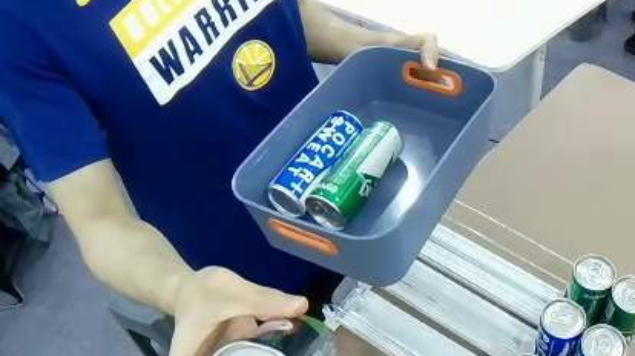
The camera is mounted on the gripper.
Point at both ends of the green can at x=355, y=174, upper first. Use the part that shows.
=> x=395, y=128 and x=316, y=221
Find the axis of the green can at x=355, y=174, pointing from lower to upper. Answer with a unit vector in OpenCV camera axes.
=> [0.59, -0.69, 0.42]
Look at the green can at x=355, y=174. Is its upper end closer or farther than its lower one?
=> Farther.
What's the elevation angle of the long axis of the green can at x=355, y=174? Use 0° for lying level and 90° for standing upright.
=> 1°.
